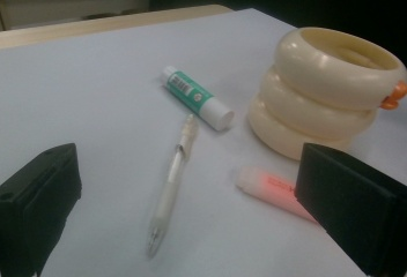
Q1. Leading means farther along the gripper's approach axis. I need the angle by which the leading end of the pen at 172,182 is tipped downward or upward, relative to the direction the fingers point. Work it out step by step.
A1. Ends: upper 194,115; lower 148,255
Axis, lower to upper (right, down, forward): x=0.18, y=-0.69, z=0.70
Fingers: x=-0.16, y=-0.30, z=0.94
Result: 29° up.

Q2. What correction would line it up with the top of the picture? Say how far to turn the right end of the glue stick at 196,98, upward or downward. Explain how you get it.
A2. Ends: right 229,125; left 163,71
Result: Turn it 39° up.

